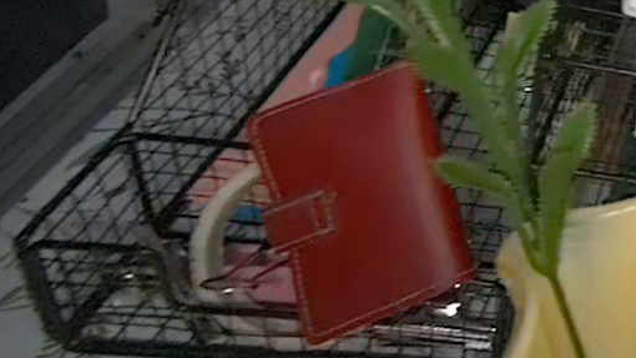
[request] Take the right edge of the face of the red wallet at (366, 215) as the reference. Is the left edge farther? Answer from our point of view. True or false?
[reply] true
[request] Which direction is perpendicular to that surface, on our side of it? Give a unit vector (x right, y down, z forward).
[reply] (-0.44, 0.09, -0.90)
